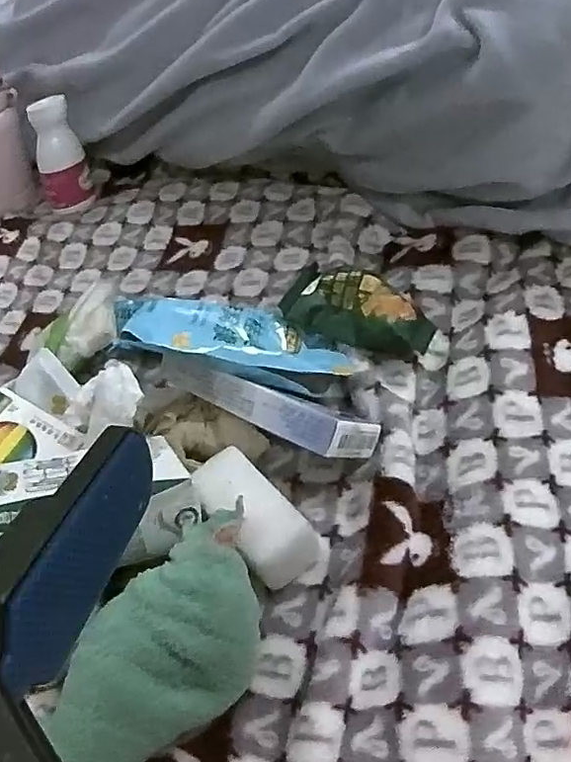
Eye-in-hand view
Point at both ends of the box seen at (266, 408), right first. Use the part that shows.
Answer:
(372, 452) and (162, 359)
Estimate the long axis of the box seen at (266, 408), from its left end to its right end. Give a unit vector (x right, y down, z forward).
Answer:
[0.78, 0.31, -0.54]
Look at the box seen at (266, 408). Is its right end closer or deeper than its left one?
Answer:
closer
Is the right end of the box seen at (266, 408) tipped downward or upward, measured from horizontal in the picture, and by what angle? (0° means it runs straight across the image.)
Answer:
24 degrees downward
